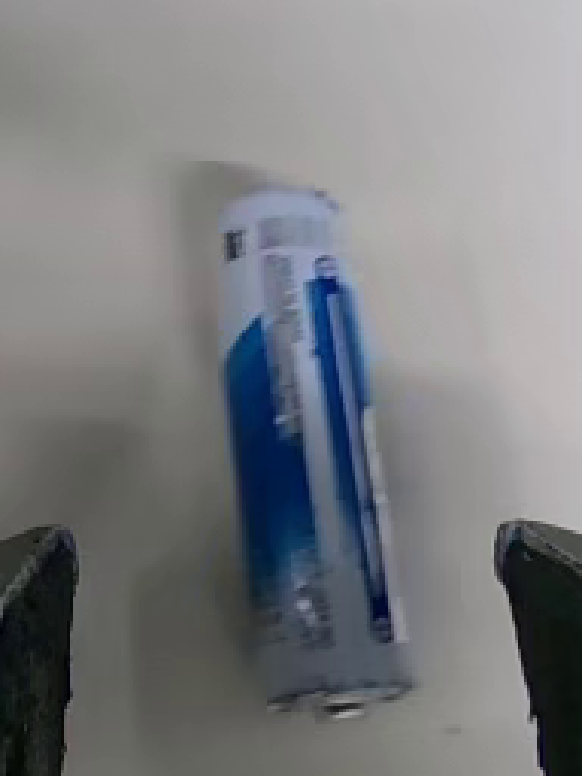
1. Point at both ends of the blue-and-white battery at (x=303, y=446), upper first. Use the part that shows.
(x=267, y=179) and (x=338, y=712)
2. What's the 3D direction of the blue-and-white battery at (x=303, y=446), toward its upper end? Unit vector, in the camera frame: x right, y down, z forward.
(-0.12, -0.92, 0.38)
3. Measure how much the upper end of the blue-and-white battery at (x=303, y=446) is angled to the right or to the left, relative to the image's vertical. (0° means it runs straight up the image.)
To the left by 8°
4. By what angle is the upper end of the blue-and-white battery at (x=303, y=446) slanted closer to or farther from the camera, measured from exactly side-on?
Farther from the camera by 21°
